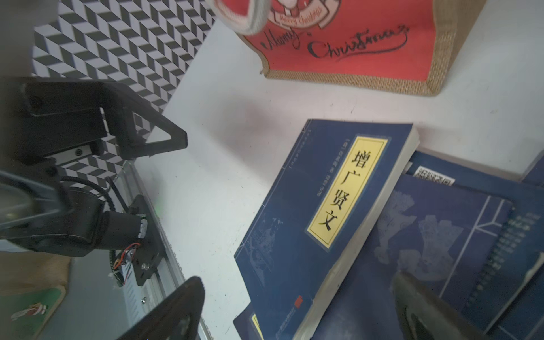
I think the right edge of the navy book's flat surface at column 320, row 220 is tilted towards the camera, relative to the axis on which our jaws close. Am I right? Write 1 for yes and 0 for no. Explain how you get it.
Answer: Normal (right, down, forward): [-0.70, -0.45, -0.56]
Line between the fingertips: [1.00, 0.01, -0.06]
Result: 1
